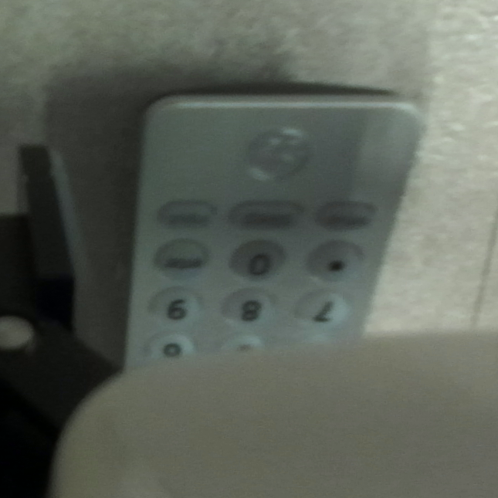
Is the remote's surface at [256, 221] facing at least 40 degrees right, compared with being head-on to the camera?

Nope.

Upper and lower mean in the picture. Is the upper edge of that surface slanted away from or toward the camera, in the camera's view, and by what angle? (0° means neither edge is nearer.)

Toward the camera by 37 degrees.

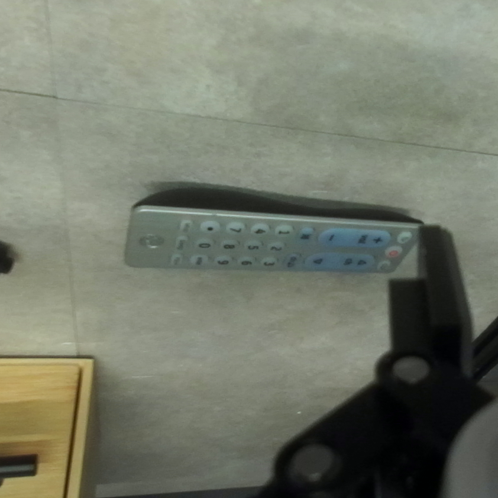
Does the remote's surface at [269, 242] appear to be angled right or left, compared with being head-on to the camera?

Right.

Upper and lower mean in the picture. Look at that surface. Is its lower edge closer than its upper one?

Nope.

